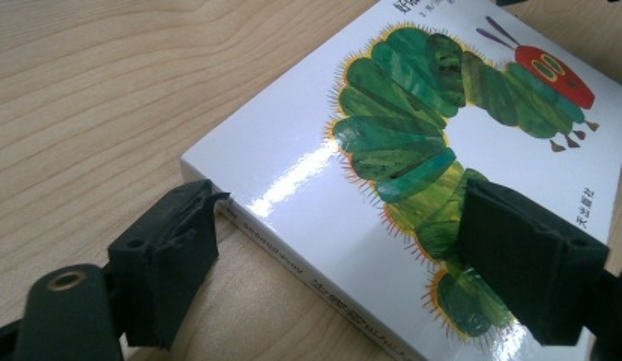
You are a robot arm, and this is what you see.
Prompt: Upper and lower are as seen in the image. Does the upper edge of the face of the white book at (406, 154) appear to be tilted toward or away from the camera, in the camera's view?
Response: away

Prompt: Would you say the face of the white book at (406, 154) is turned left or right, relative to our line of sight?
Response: right

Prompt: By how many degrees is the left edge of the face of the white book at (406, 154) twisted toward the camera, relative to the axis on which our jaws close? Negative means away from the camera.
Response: 13

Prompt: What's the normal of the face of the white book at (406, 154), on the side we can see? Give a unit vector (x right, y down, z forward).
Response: [0.24, -0.46, -0.85]

